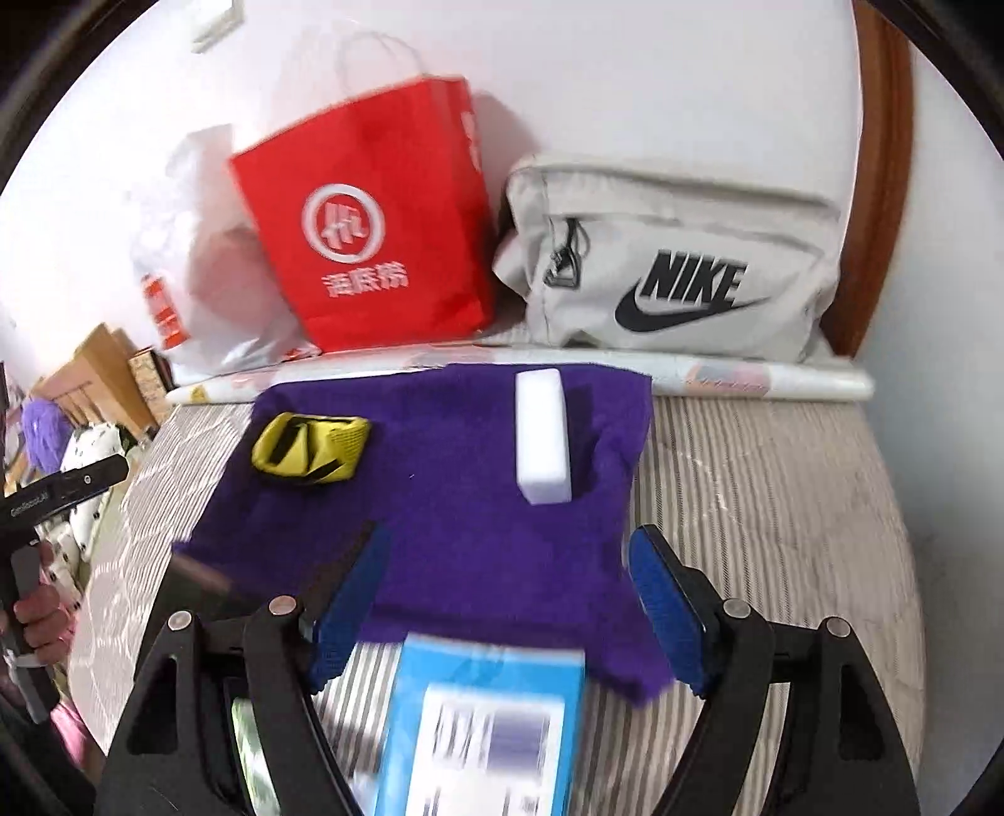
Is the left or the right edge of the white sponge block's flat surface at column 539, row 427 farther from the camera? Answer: the left edge
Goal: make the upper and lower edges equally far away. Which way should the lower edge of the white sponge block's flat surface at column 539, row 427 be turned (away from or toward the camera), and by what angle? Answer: turn it 26 deg away from the camera
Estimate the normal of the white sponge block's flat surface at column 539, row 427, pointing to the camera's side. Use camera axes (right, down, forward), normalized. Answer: [-0.26, -0.47, -0.84]
